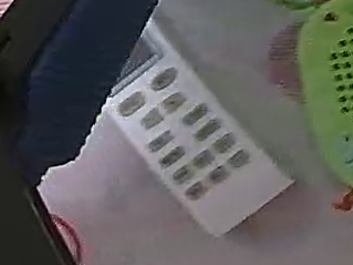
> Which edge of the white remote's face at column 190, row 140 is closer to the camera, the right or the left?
right
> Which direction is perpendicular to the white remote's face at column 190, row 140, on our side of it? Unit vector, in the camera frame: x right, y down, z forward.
(-0.30, 0.11, -0.95)
